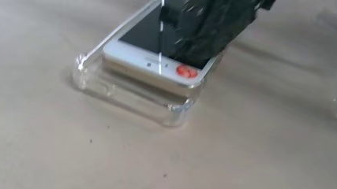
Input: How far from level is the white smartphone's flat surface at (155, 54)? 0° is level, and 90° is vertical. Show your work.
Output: Normal (right, down, forward): [0.20, -0.78, -0.59]
Up: [0.23, -0.80, -0.56]
Result: 3°.
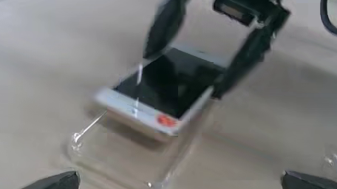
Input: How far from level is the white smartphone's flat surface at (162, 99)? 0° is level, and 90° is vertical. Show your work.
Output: Normal (right, down, forward): [0.16, -0.83, -0.53]
Up: [0.21, -0.83, -0.52]
Result: 3°.
